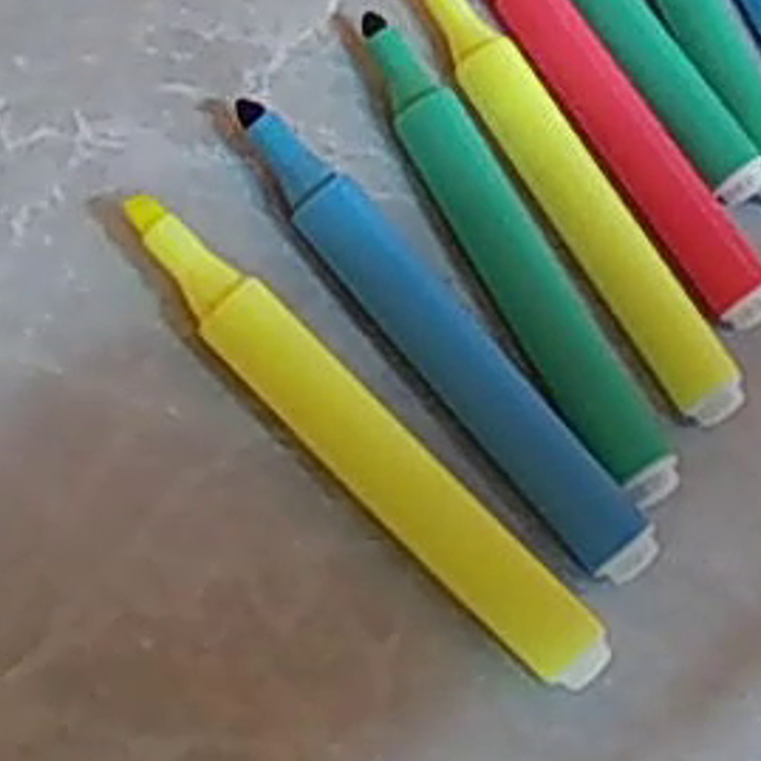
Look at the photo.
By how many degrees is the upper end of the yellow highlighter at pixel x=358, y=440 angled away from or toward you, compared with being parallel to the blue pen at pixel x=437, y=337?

5° toward me.

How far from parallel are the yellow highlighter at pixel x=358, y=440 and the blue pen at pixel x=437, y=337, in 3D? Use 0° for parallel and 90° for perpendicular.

6°.

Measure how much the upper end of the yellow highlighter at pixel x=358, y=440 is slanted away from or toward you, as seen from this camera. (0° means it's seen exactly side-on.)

2° toward me.

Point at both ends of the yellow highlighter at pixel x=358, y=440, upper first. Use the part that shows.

x=126, y=201 and x=596, y=676

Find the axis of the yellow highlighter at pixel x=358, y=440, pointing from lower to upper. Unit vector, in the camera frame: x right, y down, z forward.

x=-0.70, y=-0.71, z=-0.03

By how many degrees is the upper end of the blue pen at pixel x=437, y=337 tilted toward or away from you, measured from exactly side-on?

3° away from me.

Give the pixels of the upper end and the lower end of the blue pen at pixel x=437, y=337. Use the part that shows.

x=239, y=102 and x=639, y=571

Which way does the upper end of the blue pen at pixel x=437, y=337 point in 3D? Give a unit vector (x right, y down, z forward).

x=-0.65, y=-0.76, z=0.06

